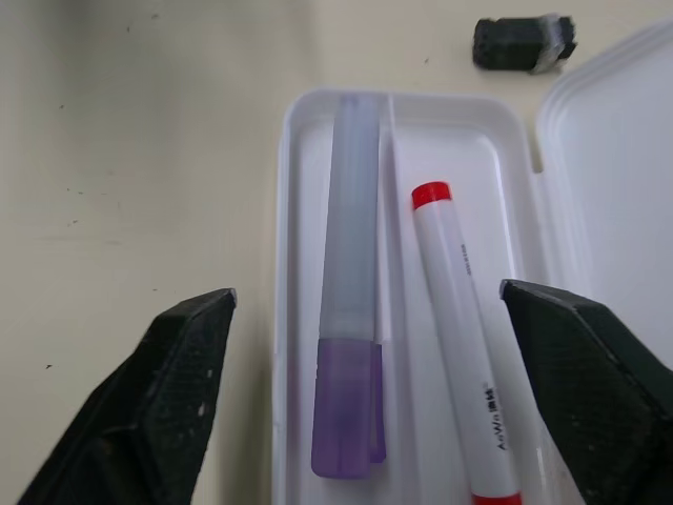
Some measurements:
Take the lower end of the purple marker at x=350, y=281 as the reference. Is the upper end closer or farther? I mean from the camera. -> Farther.
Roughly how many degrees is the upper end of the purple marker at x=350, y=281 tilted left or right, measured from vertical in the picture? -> Right by 2°.
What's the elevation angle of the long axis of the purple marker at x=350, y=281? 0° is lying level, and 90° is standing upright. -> 6°.
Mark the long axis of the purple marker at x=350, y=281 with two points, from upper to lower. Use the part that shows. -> x=355, y=95 and x=345, y=479
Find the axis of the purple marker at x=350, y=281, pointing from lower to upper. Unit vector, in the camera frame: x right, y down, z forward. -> (0.04, -0.92, 0.38)
